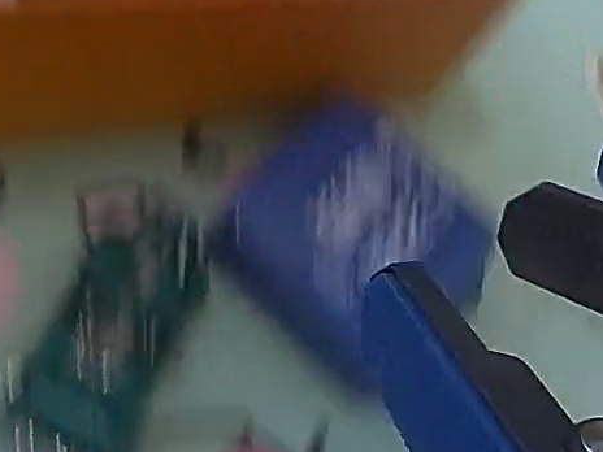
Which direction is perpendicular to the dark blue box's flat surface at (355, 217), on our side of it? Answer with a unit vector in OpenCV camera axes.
(0.42, -0.46, -0.78)
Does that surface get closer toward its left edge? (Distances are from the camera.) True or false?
true
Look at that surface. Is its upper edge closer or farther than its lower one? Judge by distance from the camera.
farther
